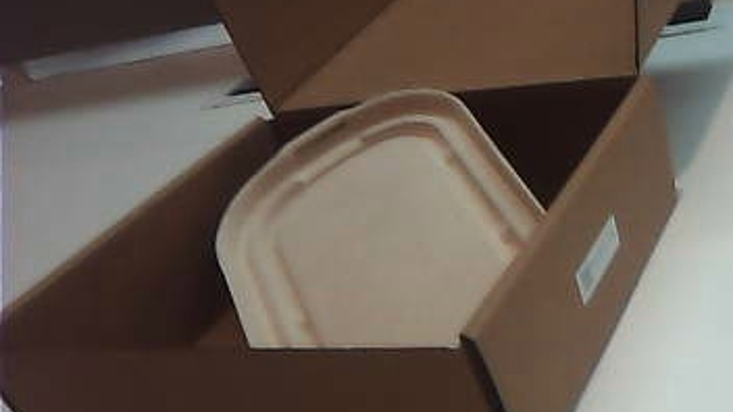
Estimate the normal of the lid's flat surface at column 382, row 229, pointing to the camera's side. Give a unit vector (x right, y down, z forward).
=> x=-0.55, y=-0.66, z=-0.51
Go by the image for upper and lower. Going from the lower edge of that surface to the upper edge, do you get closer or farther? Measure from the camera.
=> Farther.
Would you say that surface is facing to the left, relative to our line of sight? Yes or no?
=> Yes.
